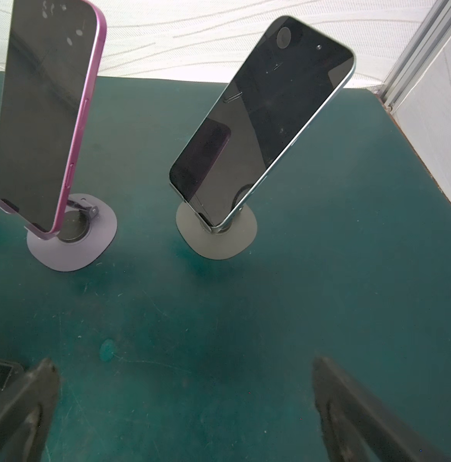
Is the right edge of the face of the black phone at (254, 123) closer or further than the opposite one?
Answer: Closer.
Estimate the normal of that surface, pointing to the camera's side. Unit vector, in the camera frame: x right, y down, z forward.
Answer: x=-0.37, y=0.00, z=-0.93
